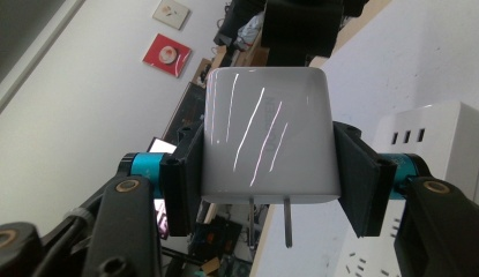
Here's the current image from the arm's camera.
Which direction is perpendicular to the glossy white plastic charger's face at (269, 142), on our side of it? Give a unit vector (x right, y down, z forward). [-0.04, -0.28, -0.96]
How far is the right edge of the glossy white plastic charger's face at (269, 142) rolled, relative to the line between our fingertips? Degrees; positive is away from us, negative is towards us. -1
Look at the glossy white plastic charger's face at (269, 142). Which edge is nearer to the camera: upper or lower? lower
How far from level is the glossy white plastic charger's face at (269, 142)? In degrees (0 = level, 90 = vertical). 72 degrees
